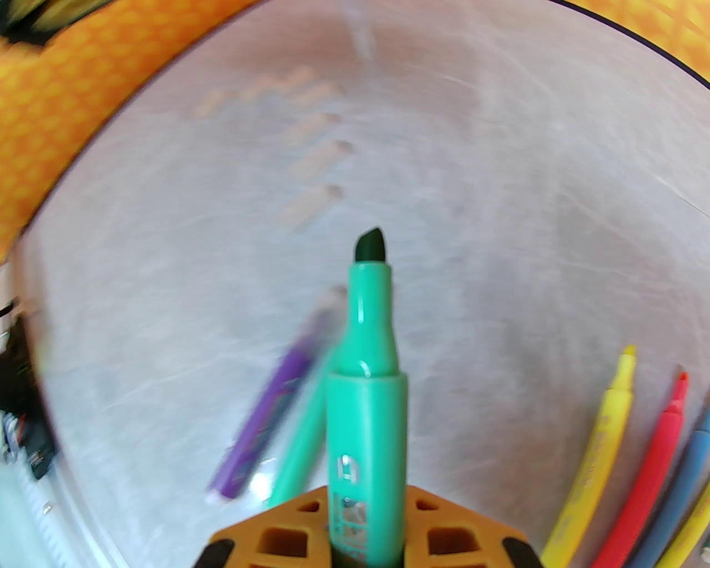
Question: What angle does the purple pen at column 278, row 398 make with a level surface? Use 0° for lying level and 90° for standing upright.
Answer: 5 degrees.

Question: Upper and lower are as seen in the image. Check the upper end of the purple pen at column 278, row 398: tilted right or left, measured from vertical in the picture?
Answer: Right.

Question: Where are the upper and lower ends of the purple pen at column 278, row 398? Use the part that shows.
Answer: column 346, row 288 and column 213, row 504

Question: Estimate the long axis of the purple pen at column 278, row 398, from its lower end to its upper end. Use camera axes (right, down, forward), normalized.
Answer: x=0.50, y=-0.80, z=0.32

